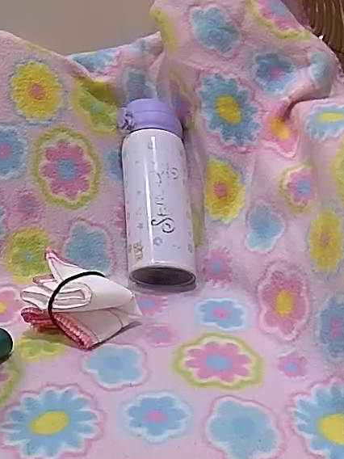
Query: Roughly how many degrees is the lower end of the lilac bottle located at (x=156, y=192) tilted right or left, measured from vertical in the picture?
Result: Right by 4°.
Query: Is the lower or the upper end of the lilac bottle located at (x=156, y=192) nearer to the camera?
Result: Lower.
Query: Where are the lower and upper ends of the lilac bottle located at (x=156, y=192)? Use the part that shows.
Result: (x=161, y=286) and (x=148, y=98)
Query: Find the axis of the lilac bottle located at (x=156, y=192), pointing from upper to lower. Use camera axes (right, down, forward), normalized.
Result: (0.02, 0.91, -0.41)
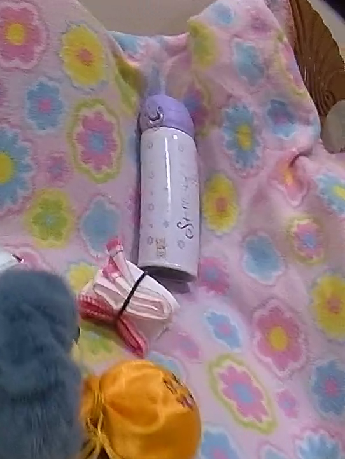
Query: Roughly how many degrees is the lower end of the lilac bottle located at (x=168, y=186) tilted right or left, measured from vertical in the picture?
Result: Right by 2°.
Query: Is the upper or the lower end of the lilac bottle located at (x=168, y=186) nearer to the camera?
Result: Lower.
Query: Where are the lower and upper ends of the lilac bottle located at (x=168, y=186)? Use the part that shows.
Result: (x=166, y=280) and (x=161, y=93)
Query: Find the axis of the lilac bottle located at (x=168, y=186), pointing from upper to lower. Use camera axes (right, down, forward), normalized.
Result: (-0.07, 0.94, -0.32)
